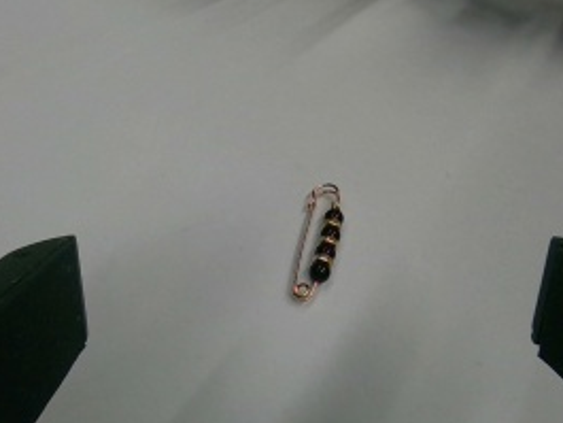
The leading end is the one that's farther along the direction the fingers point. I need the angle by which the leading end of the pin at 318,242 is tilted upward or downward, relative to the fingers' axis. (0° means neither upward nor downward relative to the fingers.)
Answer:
32 degrees up
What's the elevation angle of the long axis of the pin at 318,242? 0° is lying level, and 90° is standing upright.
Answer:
0 degrees
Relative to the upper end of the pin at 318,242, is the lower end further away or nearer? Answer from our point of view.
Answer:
Nearer
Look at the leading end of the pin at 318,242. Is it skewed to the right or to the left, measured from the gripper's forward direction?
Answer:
Right
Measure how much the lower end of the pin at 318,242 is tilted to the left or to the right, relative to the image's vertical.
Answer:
14 degrees left
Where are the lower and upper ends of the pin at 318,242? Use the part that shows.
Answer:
303,301 and 332,184
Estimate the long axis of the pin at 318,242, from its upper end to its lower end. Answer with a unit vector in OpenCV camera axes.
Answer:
x=-0.24, y=0.72, z=-0.65
